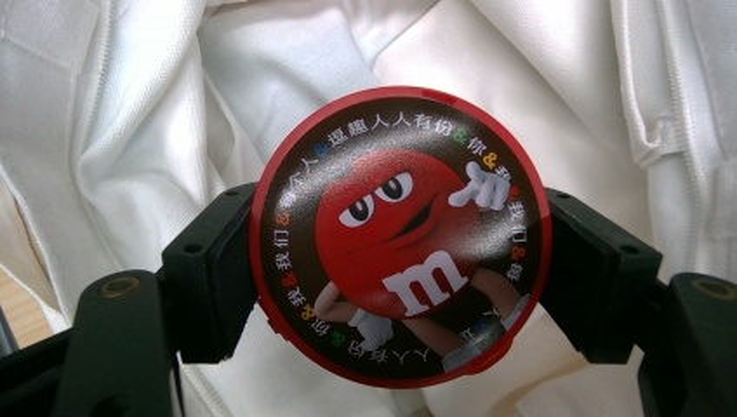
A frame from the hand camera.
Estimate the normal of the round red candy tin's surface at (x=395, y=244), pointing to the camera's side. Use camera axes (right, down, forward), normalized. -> x=0.01, y=0.01, z=-1.00
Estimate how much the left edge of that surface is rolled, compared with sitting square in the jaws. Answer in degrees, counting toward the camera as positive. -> 0
